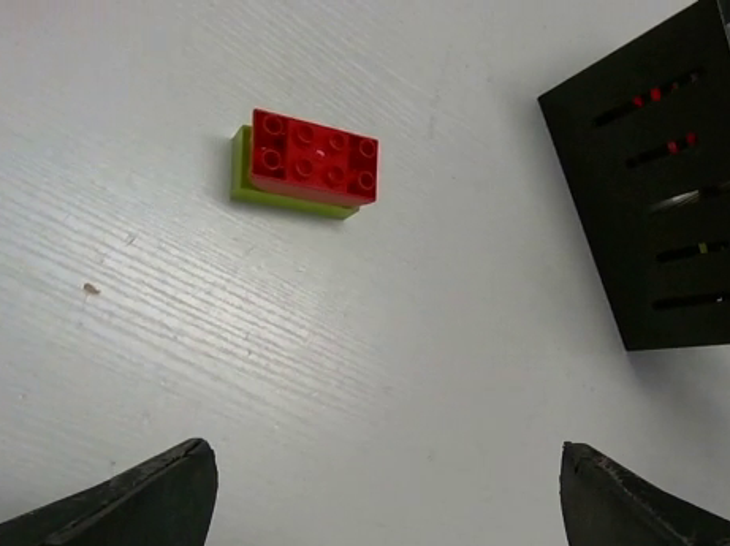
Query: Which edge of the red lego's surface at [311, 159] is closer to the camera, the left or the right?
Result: Left.
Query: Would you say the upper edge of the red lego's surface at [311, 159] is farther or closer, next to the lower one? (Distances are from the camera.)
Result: Farther.
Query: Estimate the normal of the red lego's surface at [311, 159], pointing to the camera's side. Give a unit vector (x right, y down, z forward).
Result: [0.43, -0.12, -0.89]
